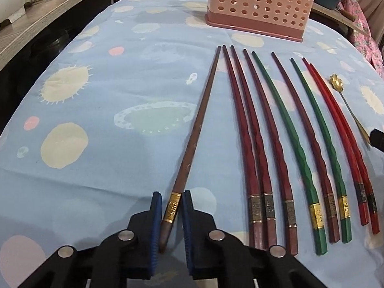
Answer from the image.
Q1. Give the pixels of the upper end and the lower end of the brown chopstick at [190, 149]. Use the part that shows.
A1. [219, 45] and [157, 251]

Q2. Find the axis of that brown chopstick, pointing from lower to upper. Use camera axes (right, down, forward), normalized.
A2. x=0.24, y=-0.80, z=0.56

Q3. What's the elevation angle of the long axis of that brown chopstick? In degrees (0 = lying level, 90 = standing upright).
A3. 0 degrees

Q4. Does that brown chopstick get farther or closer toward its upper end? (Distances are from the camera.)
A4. farther

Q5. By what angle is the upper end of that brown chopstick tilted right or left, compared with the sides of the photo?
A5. 17 degrees right

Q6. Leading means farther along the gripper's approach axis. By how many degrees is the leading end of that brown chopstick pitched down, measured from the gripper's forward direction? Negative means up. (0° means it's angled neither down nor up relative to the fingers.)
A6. -42

